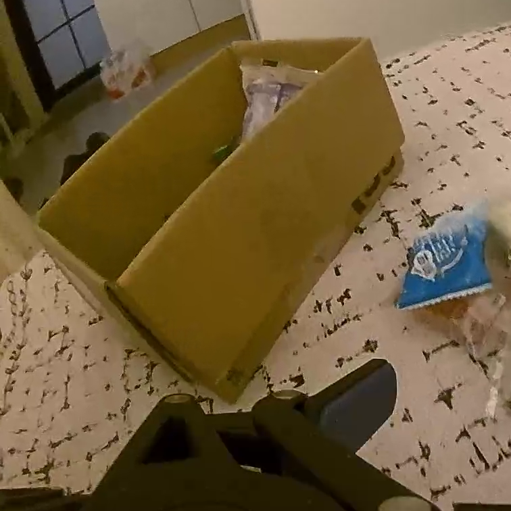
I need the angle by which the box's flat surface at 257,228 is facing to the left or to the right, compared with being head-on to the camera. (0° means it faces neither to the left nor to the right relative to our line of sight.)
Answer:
right by 40 degrees
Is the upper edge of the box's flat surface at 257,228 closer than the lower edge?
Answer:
yes
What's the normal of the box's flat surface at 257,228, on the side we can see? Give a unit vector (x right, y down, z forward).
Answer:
[0.63, 0.19, -0.75]
